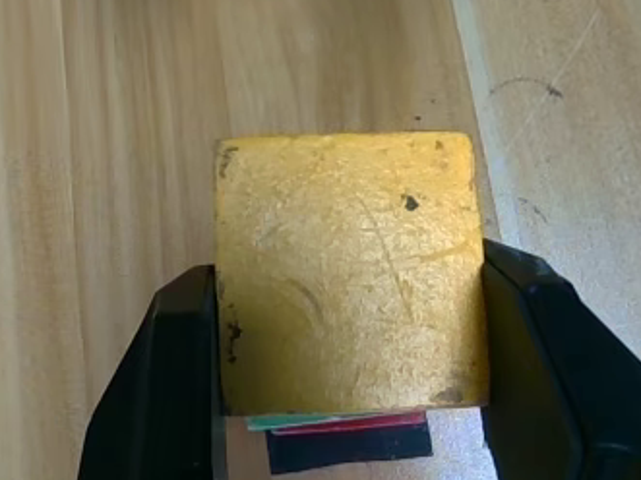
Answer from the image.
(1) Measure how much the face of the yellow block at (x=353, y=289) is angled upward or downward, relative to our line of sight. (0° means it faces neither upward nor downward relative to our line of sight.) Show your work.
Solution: Normal (right, down, forward): (0.06, -0.11, -0.99)
Result: 3° up
